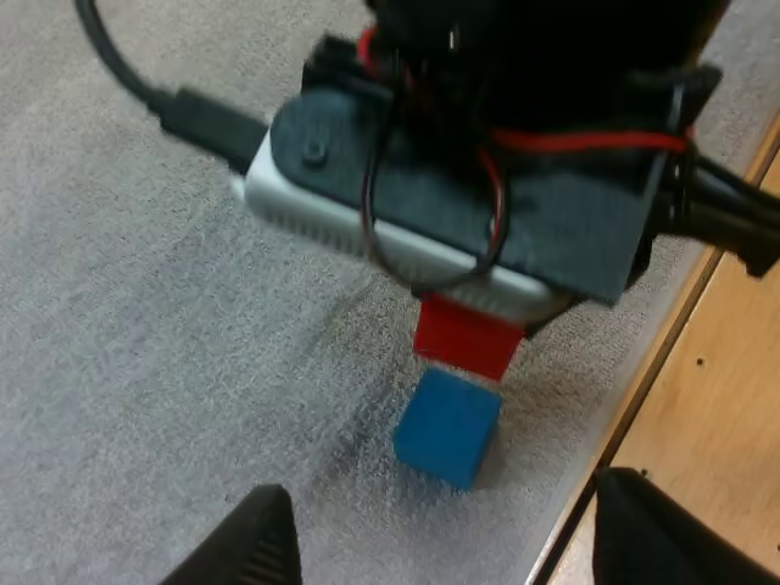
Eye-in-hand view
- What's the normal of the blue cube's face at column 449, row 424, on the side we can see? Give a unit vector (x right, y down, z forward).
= (-0.08, -0.44, -0.90)
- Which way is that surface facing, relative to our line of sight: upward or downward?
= up
